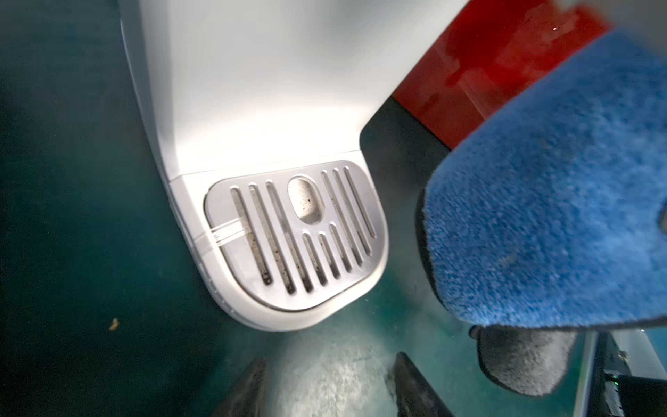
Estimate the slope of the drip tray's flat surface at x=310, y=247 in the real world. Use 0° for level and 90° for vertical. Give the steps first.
Normal (right, down, forward): x=0.52, y=-0.37, z=-0.77
Up: x=0.50, y=-0.30, z=-0.82
Result: 5 degrees

